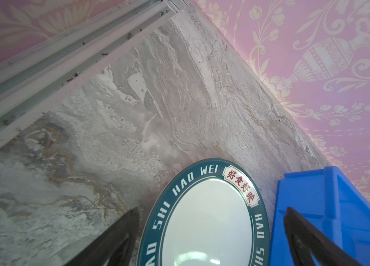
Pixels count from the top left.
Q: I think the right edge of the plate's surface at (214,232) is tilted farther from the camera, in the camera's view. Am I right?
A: yes
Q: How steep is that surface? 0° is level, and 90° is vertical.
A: 1 deg
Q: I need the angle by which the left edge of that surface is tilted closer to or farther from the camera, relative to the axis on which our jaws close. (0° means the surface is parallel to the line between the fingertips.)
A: closer to the camera by 32 deg
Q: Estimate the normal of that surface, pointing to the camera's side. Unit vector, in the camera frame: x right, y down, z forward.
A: x=0.39, y=-0.25, z=-0.88
